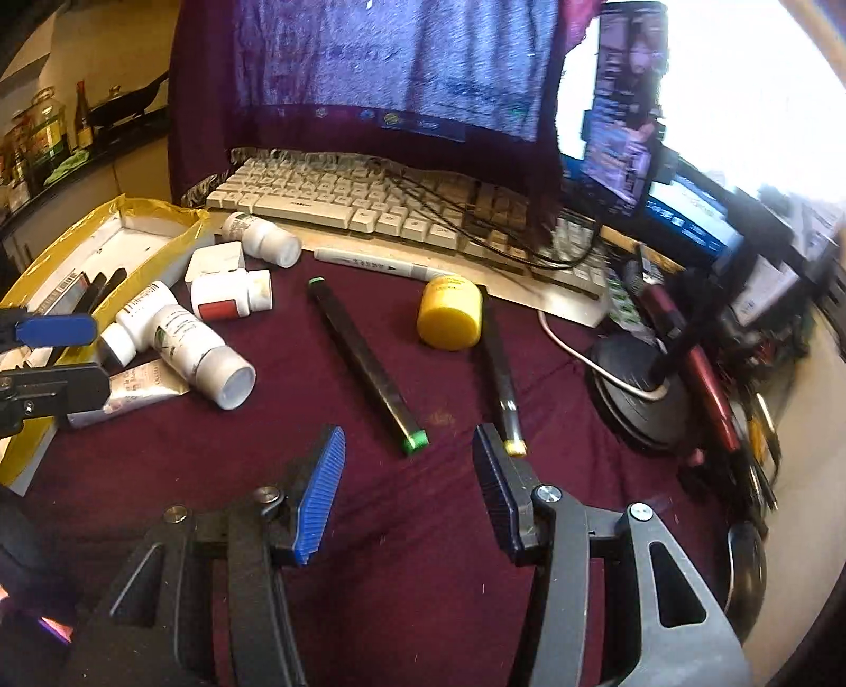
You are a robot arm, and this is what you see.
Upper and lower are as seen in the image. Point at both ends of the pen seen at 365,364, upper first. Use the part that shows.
311,279 and 422,448
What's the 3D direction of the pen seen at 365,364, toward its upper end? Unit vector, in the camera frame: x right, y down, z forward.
(-0.55, -0.66, 0.51)
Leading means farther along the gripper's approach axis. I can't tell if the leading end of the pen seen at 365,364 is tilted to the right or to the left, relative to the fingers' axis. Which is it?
to the left
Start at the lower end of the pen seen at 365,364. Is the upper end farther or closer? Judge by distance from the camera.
farther
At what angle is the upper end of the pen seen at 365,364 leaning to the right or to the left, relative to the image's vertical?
33° to the left
